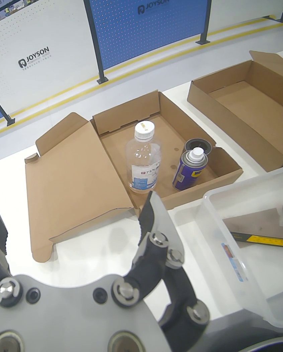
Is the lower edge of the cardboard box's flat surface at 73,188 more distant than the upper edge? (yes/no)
no
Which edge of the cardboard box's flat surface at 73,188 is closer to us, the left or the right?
the right edge
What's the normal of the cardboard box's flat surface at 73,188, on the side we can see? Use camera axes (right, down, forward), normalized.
[-0.19, -0.45, -0.87]
